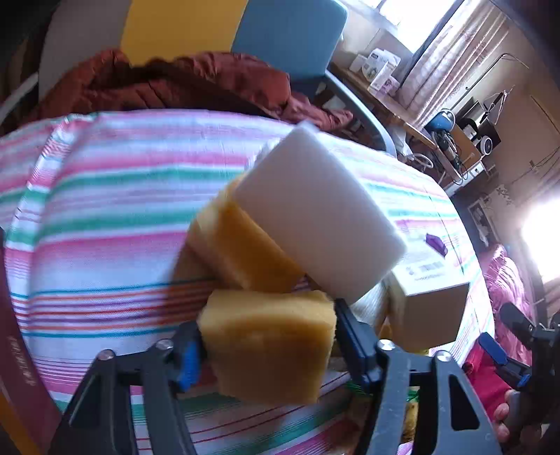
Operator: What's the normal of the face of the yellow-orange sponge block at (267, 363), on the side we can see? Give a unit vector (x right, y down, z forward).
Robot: (-0.03, 0.11, -0.99)
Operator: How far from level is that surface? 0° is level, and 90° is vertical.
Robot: 46 deg.
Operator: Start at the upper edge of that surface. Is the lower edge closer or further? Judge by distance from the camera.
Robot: Further.
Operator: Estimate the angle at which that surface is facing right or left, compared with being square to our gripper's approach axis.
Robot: 4 deg left.
